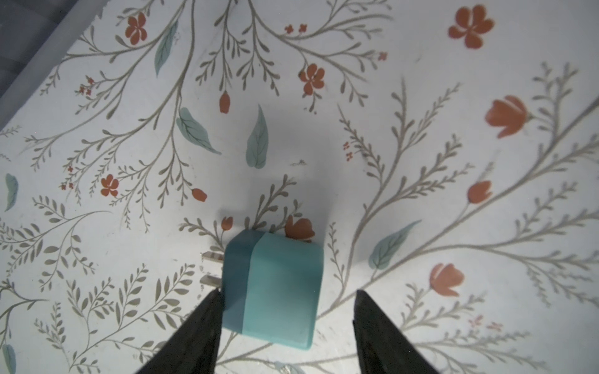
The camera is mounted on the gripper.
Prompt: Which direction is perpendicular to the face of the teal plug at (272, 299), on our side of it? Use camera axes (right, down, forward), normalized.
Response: [-0.07, 0.12, -0.99]

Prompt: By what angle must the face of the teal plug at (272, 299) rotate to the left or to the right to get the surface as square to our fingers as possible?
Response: turn it right by 8 degrees

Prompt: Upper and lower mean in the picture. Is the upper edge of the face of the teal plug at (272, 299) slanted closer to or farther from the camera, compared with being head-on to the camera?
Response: closer

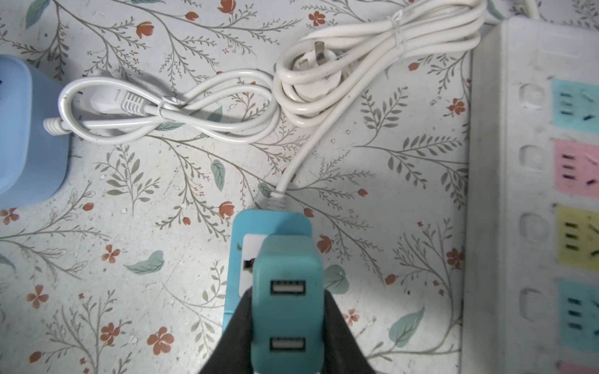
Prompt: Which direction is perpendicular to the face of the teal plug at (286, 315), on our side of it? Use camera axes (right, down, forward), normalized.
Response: [0.06, -0.04, -1.00]

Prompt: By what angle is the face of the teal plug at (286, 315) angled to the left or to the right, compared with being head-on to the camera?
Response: 0 degrees

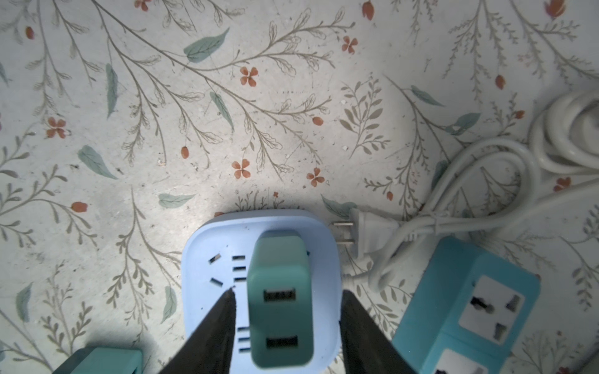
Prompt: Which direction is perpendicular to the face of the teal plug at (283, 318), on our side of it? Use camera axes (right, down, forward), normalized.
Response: [0.08, 0.07, -0.99]

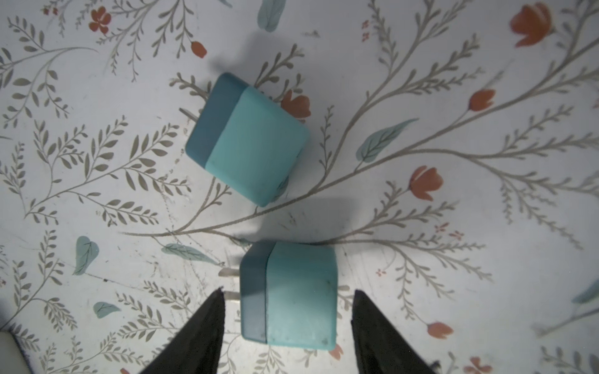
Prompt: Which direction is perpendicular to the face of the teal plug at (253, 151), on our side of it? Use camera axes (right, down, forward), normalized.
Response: [-0.07, 0.28, -0.96]

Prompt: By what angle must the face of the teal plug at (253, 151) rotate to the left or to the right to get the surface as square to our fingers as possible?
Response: turn it right by 8 degrees

